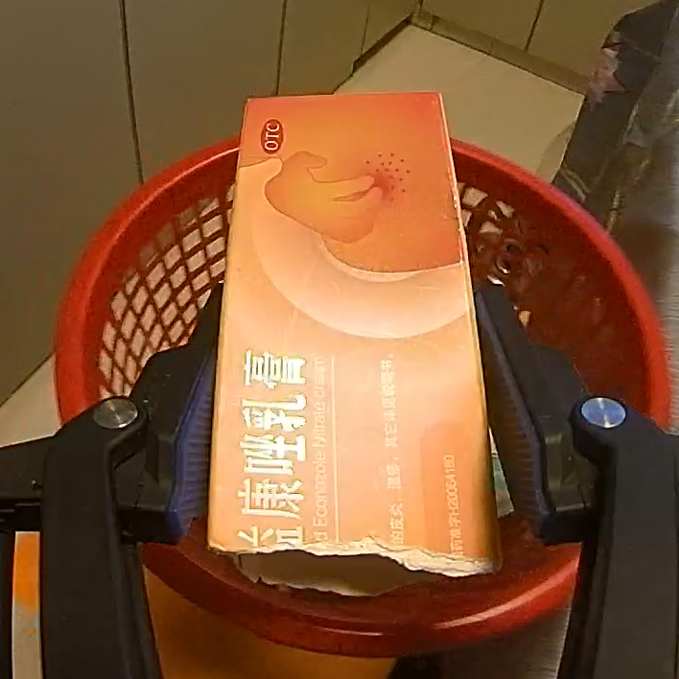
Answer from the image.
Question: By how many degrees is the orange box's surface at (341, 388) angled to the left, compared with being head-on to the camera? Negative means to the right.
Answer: -3

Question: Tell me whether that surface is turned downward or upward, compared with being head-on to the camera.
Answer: Up.

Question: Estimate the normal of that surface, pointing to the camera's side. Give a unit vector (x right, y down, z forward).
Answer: (0.04, -0.41, -0.91)

